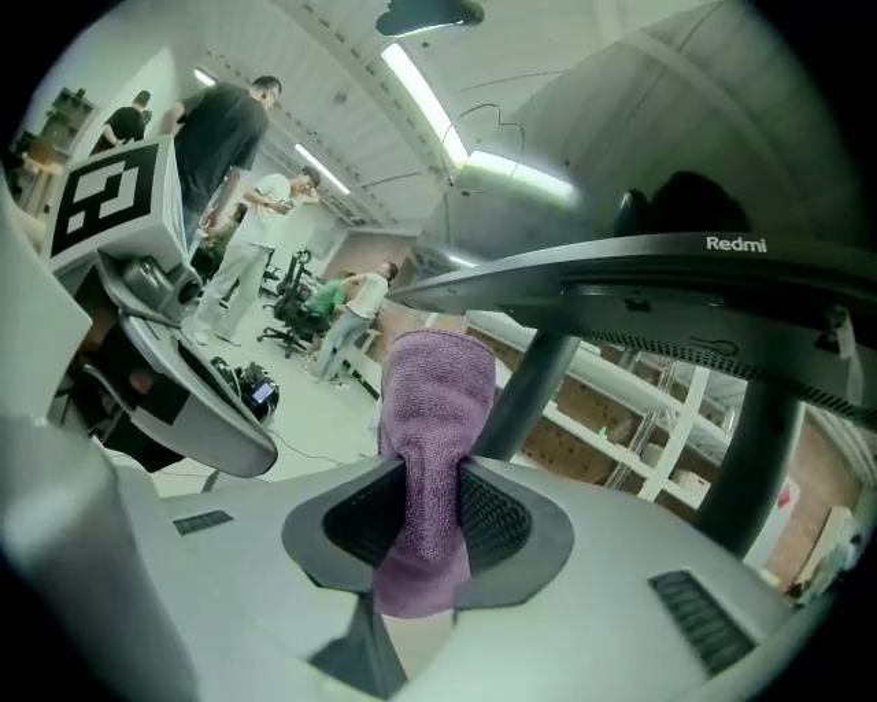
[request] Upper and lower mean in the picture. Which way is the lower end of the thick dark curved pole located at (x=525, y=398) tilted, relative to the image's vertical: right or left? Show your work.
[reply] Ends: lower (x=485, y=463); upper (x=560, y=329)
Result: Left.
